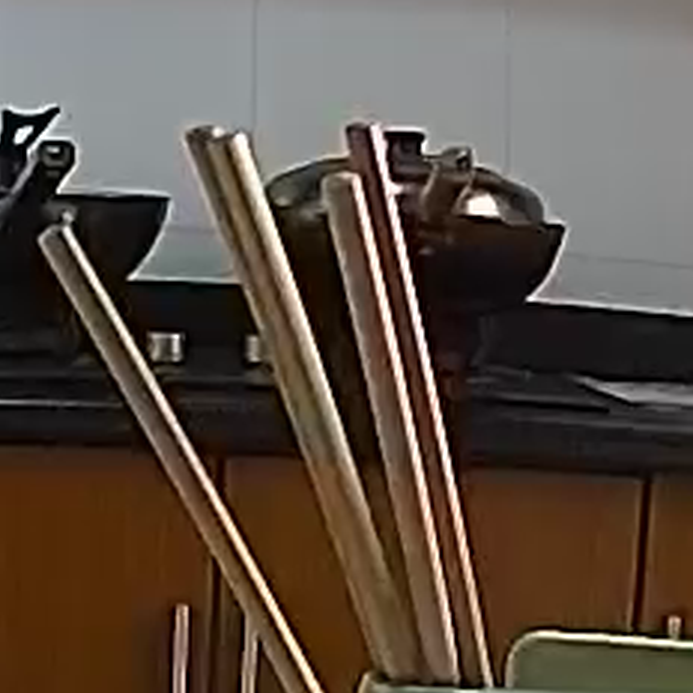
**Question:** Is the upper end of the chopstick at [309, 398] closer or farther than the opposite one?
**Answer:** closer

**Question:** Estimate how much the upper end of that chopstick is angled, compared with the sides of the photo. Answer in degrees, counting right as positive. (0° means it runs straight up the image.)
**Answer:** -19

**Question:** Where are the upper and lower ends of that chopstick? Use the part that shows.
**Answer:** [209, 121] and [402, 678]

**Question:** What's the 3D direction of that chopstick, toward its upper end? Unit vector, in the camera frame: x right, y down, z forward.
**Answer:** x=-0.30, y=-0.92, z=-0.25

